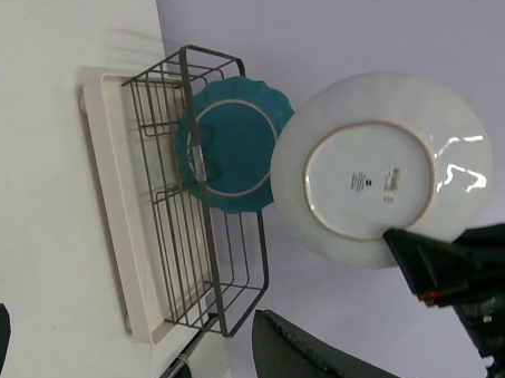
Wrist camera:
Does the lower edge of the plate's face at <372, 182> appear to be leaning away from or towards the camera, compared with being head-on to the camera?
Away from the camera

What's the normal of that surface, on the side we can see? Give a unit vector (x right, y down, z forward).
(-0.28, 0.21, -0.93)

